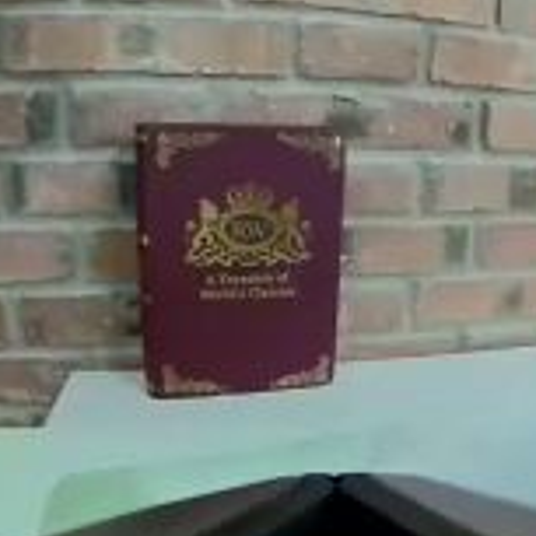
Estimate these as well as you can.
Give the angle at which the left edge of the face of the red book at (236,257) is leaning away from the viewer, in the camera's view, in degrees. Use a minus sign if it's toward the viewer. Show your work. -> Normal (right, down, forward): (0.16, 0.29, -0.94)
Result: -6
